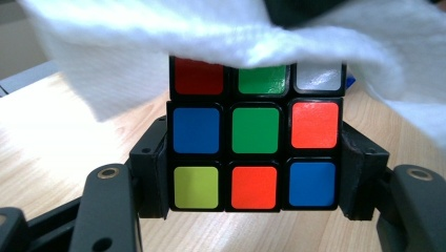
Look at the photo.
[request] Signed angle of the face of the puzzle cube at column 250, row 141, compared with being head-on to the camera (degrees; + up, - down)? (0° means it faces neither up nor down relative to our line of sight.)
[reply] -10
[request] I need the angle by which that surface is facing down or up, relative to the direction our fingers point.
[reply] 11° up.
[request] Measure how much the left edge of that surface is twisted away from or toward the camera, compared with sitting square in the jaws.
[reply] 2° away.
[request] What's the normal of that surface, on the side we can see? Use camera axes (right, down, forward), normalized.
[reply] x=-0.03, y=0.11, z=-0.99
